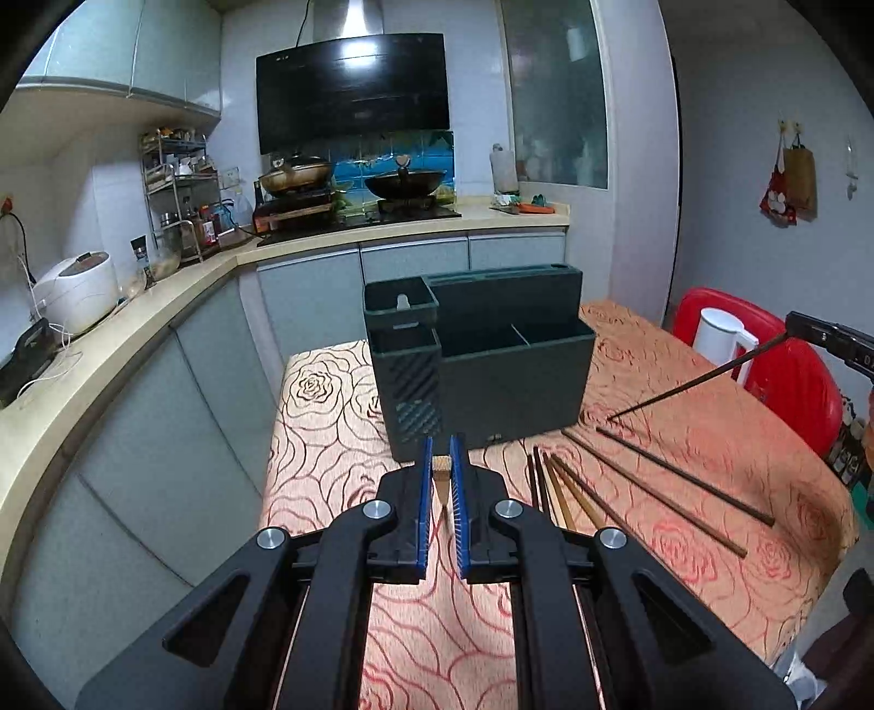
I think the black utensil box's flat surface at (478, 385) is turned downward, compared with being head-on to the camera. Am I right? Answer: Yes
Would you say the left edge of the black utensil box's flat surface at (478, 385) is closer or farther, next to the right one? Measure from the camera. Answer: Closer
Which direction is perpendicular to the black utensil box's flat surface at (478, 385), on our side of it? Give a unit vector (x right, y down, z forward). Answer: x=0.19, y=0.50, z=-0.85
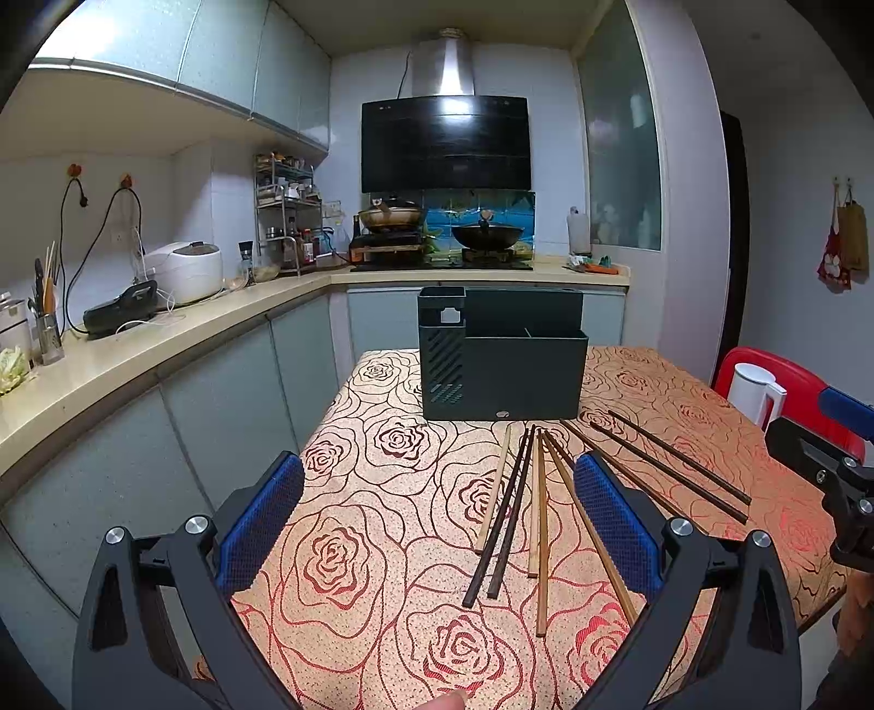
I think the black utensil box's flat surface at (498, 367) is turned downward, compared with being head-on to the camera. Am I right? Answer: Yes
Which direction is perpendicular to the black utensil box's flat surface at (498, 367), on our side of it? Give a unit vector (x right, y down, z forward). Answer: x=-0.08, y=0.35, z=-0.93
